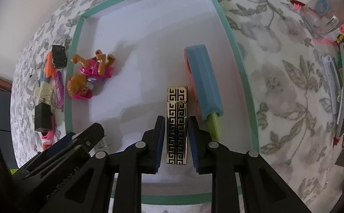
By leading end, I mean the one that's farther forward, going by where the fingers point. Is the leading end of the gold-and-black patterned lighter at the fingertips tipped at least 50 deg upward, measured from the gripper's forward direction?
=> Yes.
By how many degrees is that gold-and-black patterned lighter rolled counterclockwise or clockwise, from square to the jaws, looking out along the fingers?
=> 1 deg CW.
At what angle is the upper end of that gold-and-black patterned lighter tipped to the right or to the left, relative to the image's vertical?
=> 1 deg right.
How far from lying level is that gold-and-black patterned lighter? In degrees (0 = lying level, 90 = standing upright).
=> 1 deg.
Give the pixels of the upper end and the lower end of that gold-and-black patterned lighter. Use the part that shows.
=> (177, 86) and (176, 164)
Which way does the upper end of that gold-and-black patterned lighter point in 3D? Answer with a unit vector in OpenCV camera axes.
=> x=0.02, y=-1.00, z=0.05
